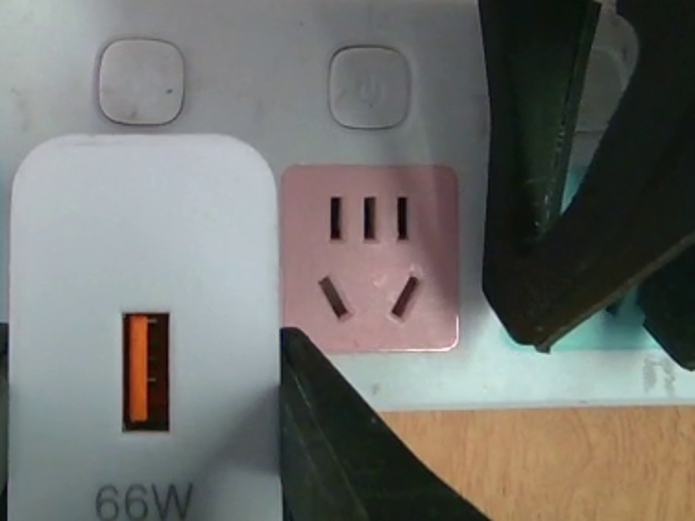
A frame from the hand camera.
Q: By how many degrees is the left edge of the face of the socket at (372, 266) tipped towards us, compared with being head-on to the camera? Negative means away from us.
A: 24
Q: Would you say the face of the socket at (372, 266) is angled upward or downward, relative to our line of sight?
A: down
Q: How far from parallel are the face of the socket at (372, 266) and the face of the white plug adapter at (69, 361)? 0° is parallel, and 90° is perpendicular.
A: 4°
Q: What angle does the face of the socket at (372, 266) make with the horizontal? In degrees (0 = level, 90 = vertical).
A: 1°
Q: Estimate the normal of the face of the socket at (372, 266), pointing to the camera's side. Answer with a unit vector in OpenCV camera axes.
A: [0.37, 0.13, -0.92]
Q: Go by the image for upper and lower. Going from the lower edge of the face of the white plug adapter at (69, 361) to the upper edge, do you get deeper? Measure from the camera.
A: nope
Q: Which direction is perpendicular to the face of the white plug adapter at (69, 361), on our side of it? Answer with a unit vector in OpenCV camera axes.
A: [0.30, 0.11, -0.95]
